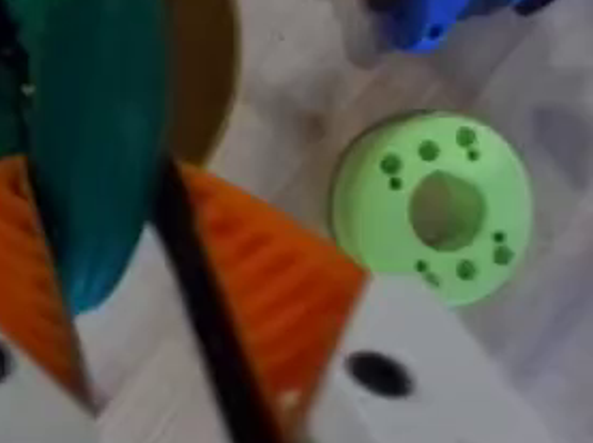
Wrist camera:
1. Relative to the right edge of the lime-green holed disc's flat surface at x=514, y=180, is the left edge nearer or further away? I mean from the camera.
nearer
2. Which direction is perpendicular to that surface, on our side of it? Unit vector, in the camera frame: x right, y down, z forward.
x=0.54, y=0.03, z=-0.84
